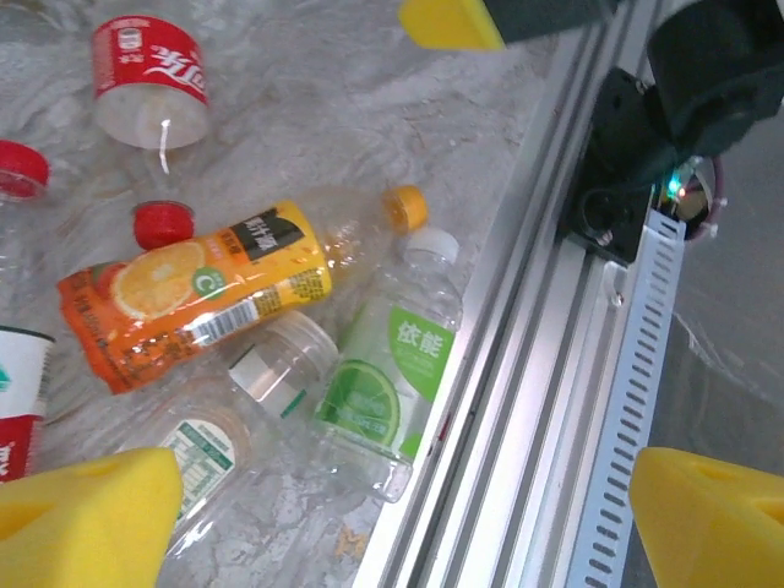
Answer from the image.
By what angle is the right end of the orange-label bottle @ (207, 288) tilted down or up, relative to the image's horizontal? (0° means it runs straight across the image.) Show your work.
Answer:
Ends: right (317, 239); left (79, 344)
Result: 24° up.
